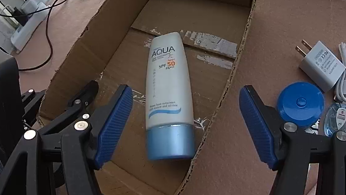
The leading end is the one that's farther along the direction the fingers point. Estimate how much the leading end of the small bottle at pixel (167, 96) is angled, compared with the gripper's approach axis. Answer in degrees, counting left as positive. 5
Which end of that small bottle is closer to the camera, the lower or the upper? the lower end
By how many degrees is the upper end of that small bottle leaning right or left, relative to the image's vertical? left by 2 deg
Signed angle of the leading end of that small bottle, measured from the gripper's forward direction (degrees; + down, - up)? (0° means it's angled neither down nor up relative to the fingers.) -32
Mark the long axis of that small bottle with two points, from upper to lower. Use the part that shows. (166, 32) and (170, 159)
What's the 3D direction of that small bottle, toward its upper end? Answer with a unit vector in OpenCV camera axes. x=-0.04, y=-0.90, z=0.43
